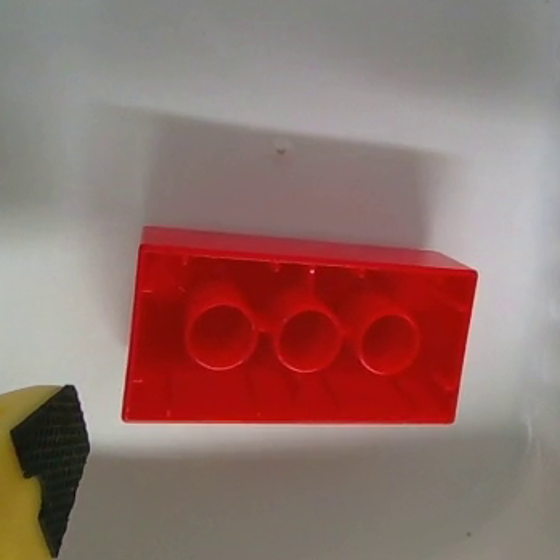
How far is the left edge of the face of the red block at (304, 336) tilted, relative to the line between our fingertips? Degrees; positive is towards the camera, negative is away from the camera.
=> 17
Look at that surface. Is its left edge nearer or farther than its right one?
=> nearer
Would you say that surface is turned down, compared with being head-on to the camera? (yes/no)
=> yes
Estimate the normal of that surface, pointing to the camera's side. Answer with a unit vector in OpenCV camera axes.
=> (0.20, 0.28, -0.94)
